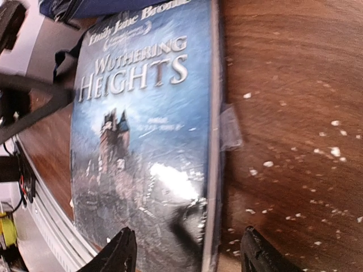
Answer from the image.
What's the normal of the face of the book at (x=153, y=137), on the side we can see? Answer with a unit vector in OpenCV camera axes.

x=-0.50, y=-0.03, z=-0.86

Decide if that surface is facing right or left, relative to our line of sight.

Left

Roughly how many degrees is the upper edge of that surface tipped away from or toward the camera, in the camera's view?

Away from the camera by 2 degrees

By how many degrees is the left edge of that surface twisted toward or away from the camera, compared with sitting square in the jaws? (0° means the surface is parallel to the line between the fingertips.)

Away from the camera by 28 degrees

